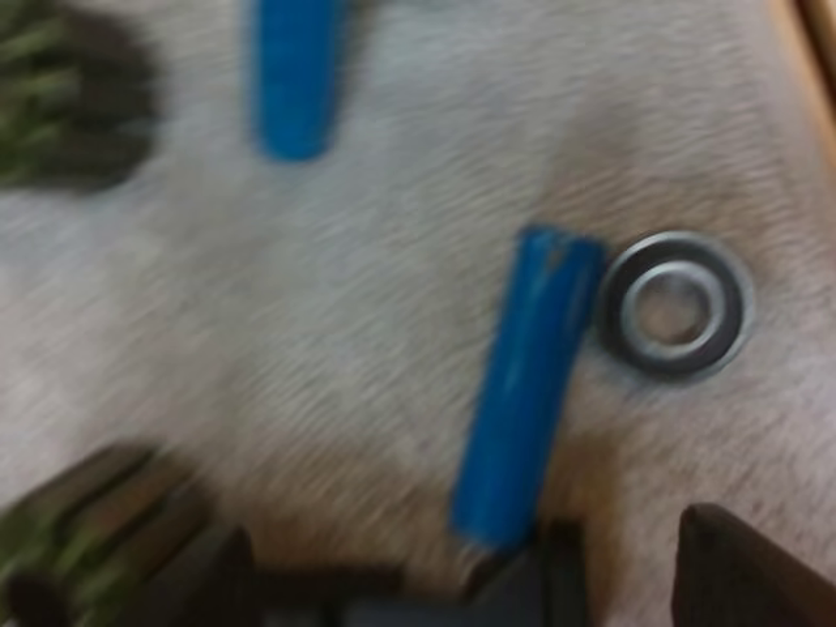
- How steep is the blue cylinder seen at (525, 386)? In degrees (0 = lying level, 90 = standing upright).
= 5 degrees.
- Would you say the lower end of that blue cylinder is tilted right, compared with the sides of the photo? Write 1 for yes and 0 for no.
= 0
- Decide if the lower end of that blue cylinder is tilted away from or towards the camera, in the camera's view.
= Away.
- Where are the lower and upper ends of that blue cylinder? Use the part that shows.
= (485, 546) and (565, 230)
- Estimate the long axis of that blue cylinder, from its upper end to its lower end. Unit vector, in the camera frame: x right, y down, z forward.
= x=-0.20, y=0.95, z=0.25
